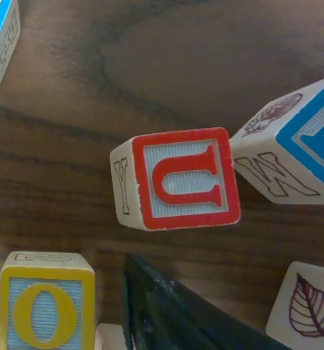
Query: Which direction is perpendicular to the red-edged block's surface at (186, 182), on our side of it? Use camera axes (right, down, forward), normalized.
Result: [0.35, -0.09, -0.93]
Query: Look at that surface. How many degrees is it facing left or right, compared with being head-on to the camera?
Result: 24° right
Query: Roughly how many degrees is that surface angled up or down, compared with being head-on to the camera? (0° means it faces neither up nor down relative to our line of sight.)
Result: 4° up
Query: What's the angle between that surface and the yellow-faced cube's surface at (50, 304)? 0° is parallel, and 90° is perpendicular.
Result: 1°
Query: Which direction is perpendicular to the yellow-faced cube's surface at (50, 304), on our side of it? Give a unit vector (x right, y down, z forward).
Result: [0.36, -0.08, -0.93]
